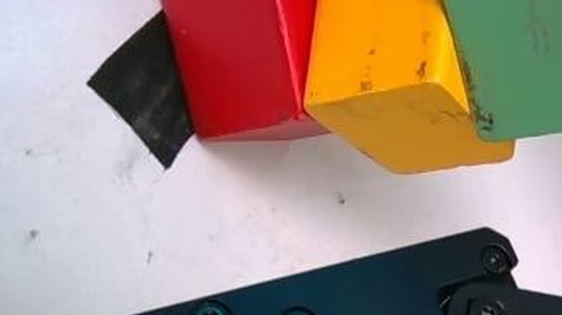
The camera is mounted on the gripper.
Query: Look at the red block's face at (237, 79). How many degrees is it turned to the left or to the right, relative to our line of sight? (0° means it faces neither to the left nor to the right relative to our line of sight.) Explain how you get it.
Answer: Normal (right, down, forward): (-0.72, 0.09, -0.69)
Result: 48 degrees left.
